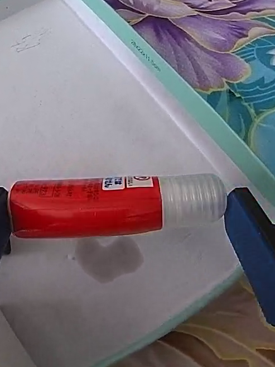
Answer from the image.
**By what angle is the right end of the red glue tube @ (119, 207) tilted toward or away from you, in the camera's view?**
away from me by 1°

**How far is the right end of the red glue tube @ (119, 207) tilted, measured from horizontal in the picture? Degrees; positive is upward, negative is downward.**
3

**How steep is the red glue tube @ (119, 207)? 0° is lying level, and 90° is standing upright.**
3°

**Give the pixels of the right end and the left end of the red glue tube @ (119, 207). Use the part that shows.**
(230, 197) and (8, 210)

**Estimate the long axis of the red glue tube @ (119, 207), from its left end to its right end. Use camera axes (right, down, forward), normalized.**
(1.00, -0.06, 0.07)

